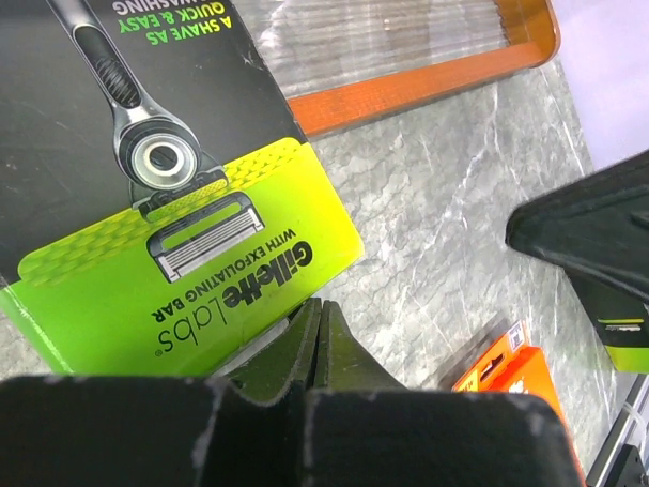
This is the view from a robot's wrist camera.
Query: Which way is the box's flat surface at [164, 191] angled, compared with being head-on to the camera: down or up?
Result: Up
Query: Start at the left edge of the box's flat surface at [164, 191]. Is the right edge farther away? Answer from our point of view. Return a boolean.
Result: True
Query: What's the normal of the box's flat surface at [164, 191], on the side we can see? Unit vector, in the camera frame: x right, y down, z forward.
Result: [0.52, -0.16, -0.84]
